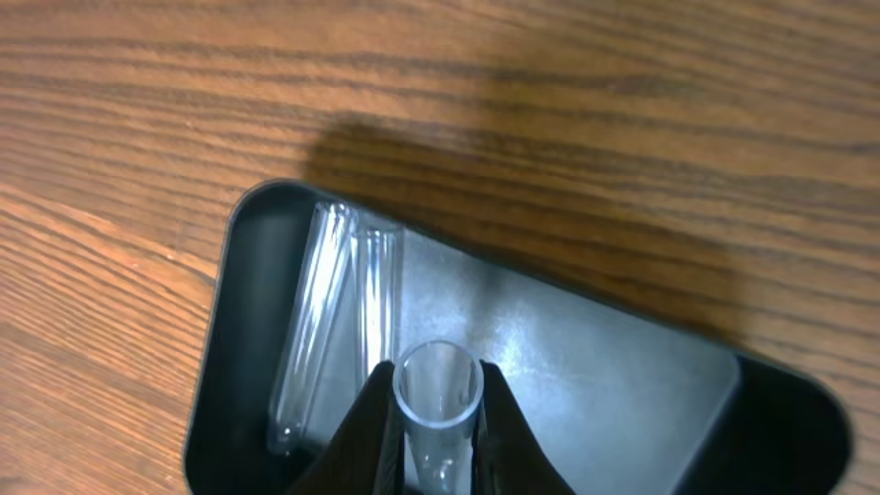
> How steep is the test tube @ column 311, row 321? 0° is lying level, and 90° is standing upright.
2°
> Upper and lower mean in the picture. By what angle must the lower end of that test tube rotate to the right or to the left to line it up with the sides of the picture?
Turn it right by 14°
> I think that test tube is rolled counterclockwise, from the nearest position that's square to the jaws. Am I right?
Nope
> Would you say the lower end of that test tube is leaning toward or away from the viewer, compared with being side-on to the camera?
Away
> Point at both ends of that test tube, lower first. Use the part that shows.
column 280, row 453 and column 340, row 203
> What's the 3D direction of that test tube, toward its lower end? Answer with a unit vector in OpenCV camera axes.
[-0.29, 0.93, 0.25]
